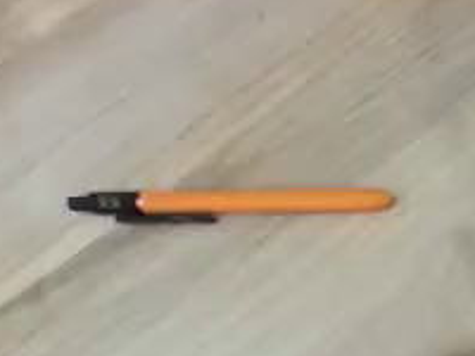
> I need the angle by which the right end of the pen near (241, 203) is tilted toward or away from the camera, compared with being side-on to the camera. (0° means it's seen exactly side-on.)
21° toward the camera.
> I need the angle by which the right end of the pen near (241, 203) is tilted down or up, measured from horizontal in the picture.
2° up.
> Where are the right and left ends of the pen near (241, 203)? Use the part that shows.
(393, 199) and (70, 208)
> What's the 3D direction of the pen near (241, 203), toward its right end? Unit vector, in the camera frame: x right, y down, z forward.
[0.93, -0.08, -0.36]
